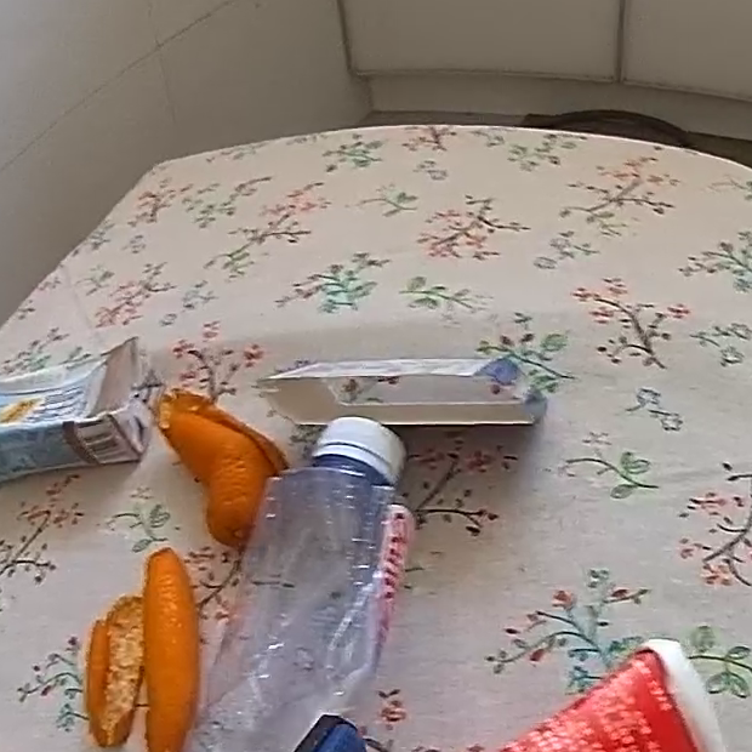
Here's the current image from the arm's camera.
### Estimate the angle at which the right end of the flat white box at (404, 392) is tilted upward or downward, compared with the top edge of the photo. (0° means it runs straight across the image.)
down by 1 degree

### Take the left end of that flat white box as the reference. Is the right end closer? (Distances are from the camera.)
yes

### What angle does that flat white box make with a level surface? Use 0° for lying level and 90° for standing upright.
2 degrees

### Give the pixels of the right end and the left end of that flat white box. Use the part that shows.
(546, 397) and (263, 391)

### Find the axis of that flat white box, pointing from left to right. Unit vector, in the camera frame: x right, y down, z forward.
[0.96, 0.03, -0.29]

